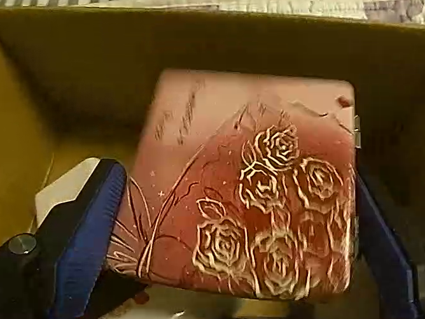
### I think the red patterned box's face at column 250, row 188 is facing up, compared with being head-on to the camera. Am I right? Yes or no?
Yes

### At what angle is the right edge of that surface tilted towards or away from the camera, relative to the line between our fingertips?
5° towards the camera

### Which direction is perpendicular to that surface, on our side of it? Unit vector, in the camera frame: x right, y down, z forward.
[-0.14, -0.38, -0.91]

